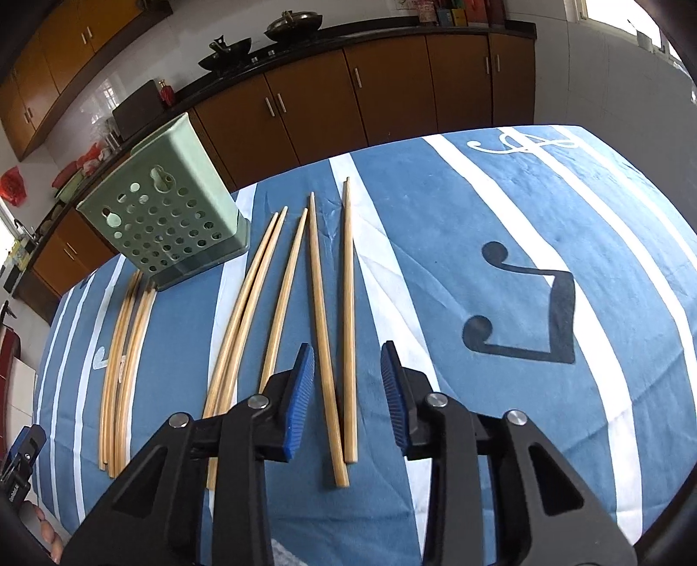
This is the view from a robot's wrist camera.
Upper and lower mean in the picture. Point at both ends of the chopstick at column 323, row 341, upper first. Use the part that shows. column 311, row 192 and column 341, row 487
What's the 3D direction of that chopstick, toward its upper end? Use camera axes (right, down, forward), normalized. [-0.14, -0.77, 0.62]
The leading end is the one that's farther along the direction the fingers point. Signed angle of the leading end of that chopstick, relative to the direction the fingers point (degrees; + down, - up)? -36
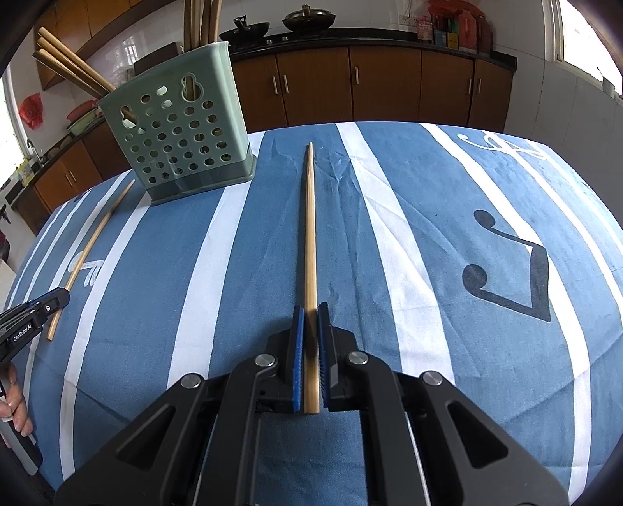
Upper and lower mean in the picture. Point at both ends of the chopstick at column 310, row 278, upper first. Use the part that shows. column 309, row 142 and column 311, row 413
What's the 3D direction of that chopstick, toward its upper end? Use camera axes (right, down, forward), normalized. [-0.01, -0.77, 0.64]
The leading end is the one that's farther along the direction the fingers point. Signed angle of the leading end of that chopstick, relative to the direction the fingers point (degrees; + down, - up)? -35
